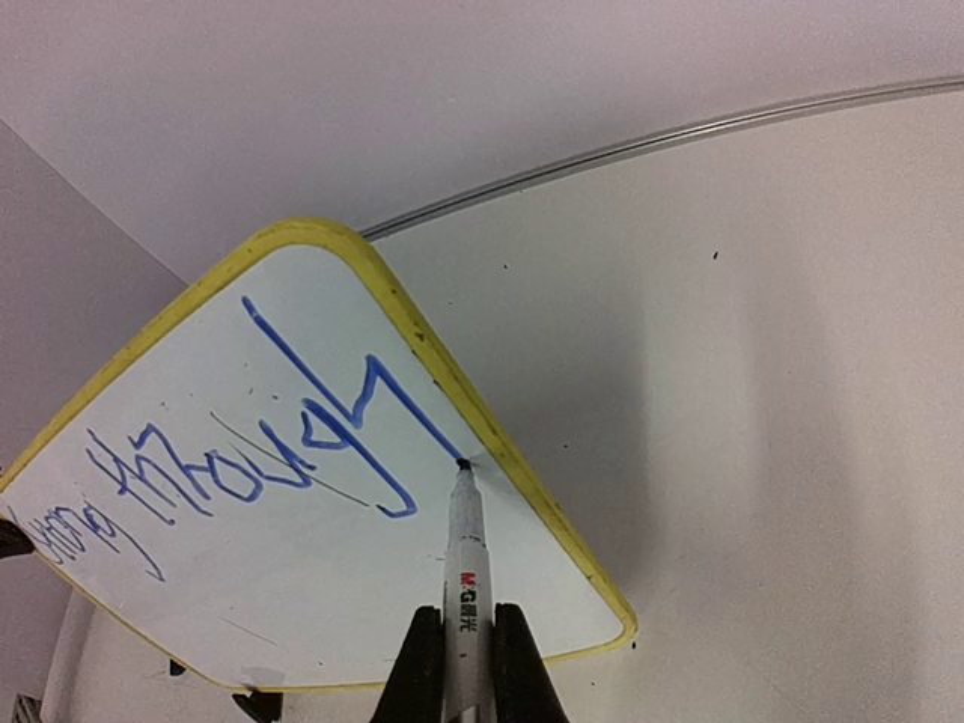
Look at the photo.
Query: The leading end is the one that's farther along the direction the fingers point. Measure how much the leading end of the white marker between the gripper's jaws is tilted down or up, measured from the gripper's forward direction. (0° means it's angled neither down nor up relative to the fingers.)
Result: Down by 3 degrees.
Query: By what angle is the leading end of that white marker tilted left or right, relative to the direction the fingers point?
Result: Left by 1 degree.
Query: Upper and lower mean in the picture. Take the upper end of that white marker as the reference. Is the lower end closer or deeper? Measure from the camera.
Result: Closer.
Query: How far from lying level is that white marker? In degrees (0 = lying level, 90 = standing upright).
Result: 24 degrees.
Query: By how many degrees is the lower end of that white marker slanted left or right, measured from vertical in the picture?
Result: Right by 1 degree.
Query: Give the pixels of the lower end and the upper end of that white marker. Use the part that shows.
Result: <468, 722> and <465, 460>
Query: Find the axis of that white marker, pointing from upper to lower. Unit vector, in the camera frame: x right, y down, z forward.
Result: x=0.03, y=0.39, z=-0.92
